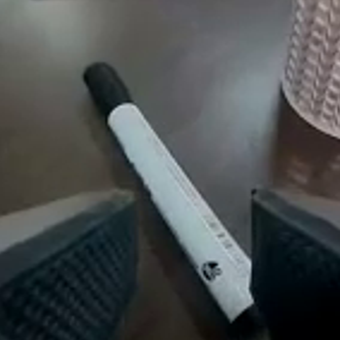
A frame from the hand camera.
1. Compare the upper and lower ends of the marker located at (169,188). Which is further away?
the upper end
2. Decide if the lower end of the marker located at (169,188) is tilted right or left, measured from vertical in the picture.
right
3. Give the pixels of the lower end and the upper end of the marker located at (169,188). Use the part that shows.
(258,317) and (93,63)
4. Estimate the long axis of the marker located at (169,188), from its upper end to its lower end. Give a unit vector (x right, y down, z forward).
[0.47, 0.70, -0.53]
